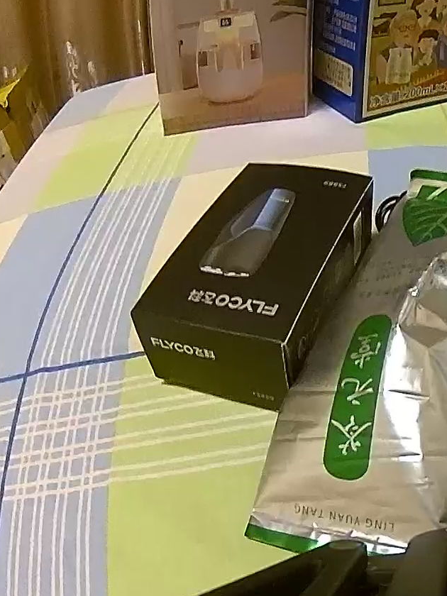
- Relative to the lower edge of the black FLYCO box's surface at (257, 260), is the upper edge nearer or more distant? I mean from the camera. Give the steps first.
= Normal (right, down, forward): x=-0.21, y=-0.71, z=-0.67
Result: More distant
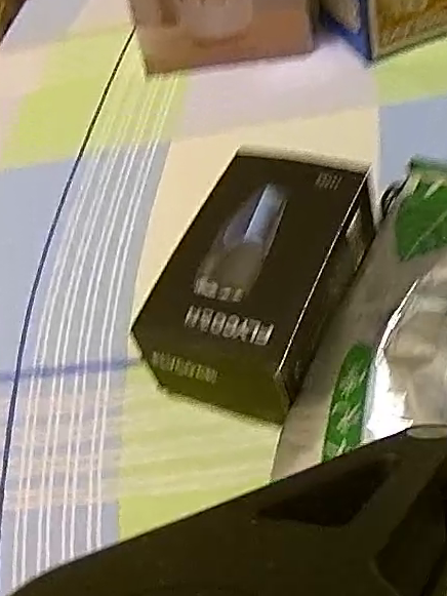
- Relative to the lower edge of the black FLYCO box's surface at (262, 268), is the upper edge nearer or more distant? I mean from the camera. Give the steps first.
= Normal (right, down, forward): x=-0.27, y=-0.63, z=-0.73
Result: More distant
